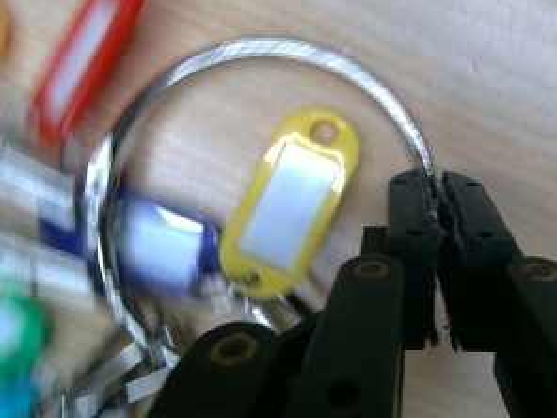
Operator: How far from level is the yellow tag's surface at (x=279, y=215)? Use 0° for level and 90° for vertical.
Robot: 2°
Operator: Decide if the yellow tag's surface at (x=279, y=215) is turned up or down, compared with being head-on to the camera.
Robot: down
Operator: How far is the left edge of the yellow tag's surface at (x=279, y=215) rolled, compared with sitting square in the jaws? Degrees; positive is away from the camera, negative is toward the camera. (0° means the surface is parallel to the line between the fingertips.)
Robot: -2
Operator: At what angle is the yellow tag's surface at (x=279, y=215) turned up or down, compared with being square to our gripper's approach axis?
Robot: up by 11°
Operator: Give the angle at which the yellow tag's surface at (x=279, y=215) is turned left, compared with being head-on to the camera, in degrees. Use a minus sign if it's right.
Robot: 14
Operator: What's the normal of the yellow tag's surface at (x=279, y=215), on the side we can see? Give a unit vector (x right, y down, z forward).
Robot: [-0.24, 0.16, -0.96]
